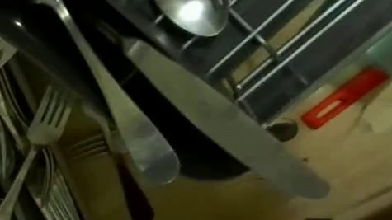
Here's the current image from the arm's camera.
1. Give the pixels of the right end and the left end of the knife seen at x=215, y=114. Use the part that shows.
x=321, y=199 and x=117, y=35
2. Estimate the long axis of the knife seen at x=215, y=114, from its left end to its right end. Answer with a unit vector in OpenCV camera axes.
(0.74, 0.63, -0.25)
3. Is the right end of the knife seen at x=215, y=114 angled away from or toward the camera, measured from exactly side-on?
Toward.
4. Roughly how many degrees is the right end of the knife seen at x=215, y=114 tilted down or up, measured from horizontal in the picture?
Down by 39 degrees.
